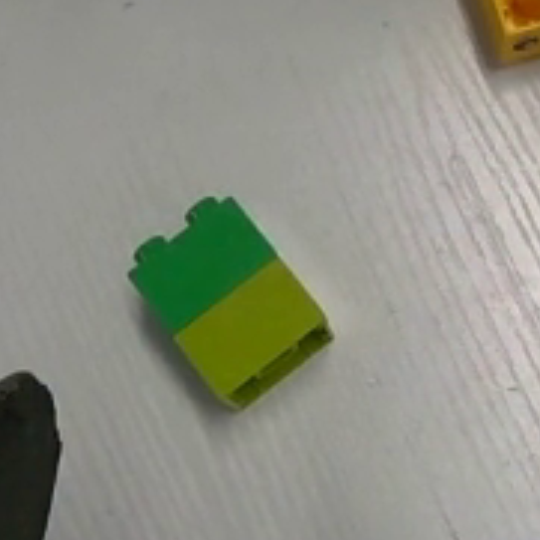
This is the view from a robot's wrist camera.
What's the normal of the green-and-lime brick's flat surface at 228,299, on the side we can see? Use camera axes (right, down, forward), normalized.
[-0.12, -0.22, -0.97]
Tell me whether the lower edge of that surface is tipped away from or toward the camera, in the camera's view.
Toward.
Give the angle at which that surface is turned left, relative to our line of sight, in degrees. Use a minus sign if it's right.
9
